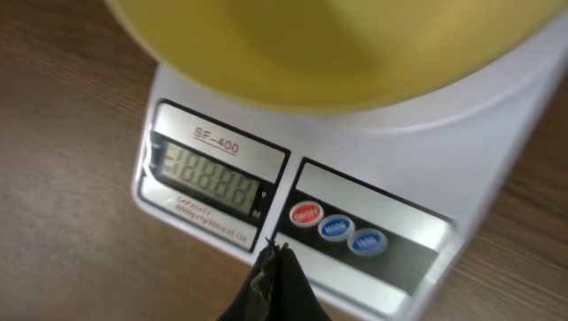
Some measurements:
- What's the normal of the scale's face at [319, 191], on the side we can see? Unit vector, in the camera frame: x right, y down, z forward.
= x=-0.23, y=0.17, z=-0.96
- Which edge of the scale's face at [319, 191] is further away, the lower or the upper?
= the lower edge
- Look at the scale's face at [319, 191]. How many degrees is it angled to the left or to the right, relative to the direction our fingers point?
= 14° to the left
